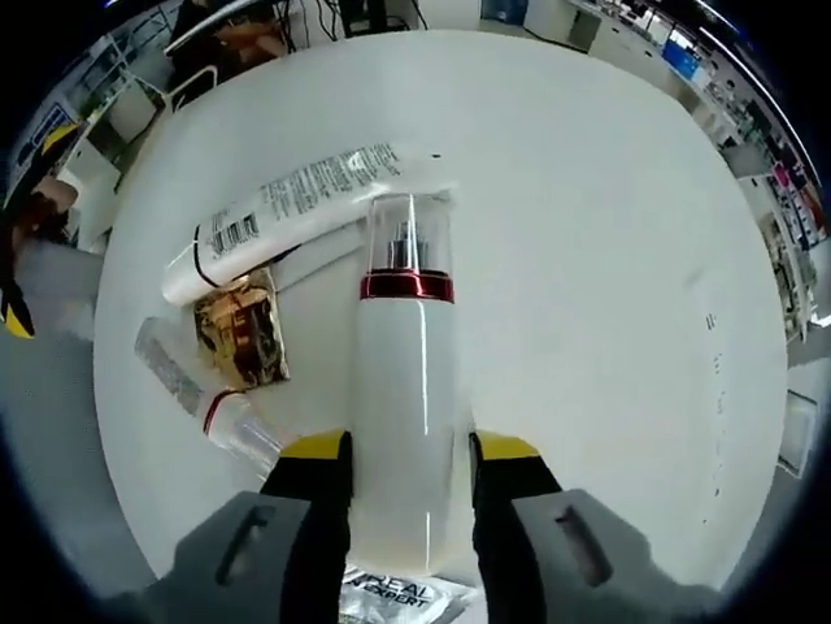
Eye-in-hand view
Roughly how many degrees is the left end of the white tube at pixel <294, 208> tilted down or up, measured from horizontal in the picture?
27° down.

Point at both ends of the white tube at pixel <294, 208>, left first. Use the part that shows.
<162, 293> and <442, 152>

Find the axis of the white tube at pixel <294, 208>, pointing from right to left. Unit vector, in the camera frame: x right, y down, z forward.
(-0.87, 0.46, -0.20)

